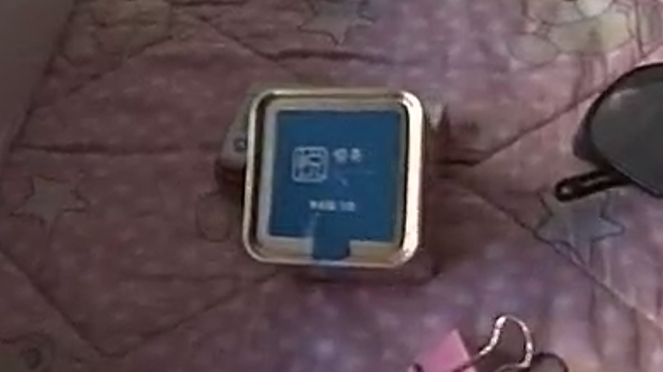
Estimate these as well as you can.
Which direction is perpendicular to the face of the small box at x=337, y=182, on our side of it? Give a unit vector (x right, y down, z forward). [-0.22, -0.20, -0.95]
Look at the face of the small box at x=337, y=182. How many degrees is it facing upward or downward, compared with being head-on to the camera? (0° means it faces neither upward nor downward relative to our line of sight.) Upward by 12 degrees
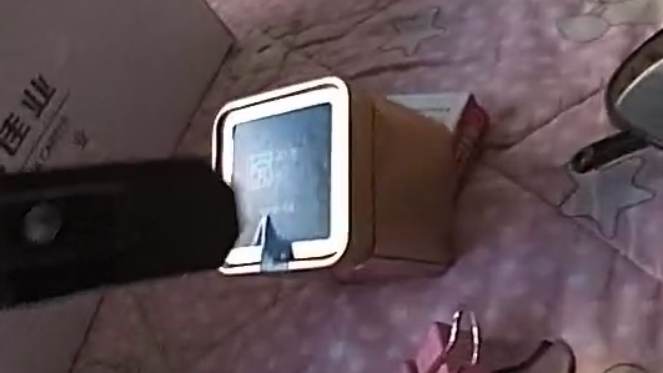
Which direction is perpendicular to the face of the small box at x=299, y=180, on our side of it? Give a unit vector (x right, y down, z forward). [-0.63, -0.13, -0.76]
